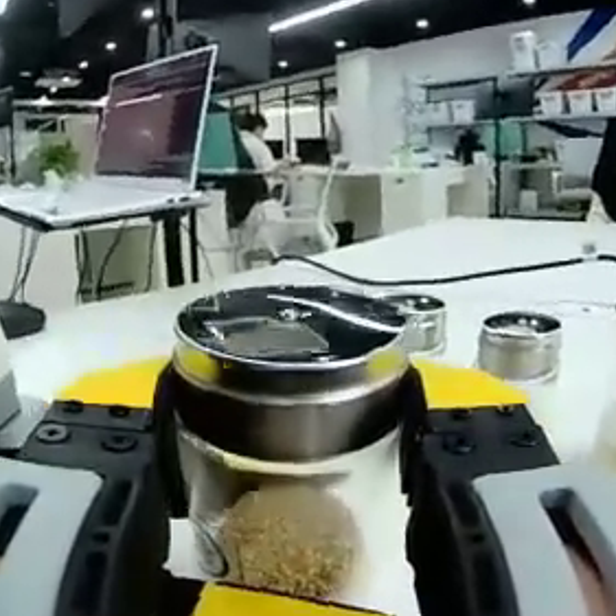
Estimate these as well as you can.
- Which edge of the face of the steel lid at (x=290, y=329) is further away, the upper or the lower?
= upper
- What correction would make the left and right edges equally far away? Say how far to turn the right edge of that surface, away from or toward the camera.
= turn it 4 degrees toward the camera
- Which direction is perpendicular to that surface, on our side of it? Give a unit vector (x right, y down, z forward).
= (0.04, -0.91, -0.41)
